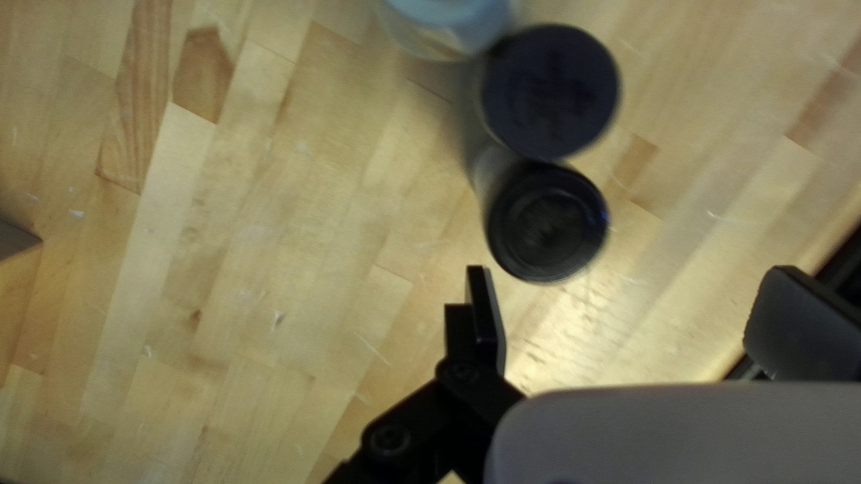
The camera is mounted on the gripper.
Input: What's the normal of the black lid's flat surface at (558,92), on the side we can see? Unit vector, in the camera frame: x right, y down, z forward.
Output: x=0.01, y=0.36, z=-0.93
